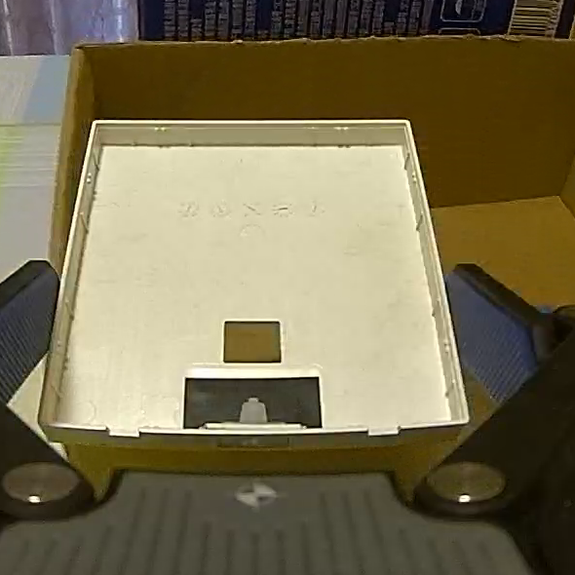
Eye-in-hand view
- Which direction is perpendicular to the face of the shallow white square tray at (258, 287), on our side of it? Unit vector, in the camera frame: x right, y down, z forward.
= x=0.01, y=-0.64, z=-0.77
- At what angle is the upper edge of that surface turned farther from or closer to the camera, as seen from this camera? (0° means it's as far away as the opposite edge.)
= Farther from the camera by 40 degrees.
